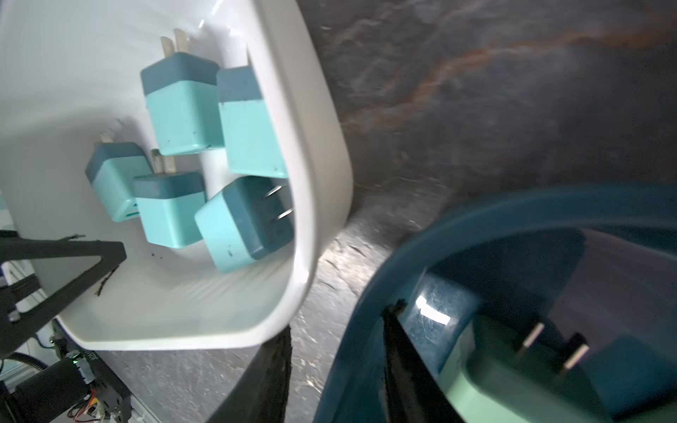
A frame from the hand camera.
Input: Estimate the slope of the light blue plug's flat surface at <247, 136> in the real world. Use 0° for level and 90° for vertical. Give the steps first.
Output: Normal (right, down, forward): (-0.39, 0.28, -0.88)
Up: (-0.40, 0.22, -0.89)
Result: 4°
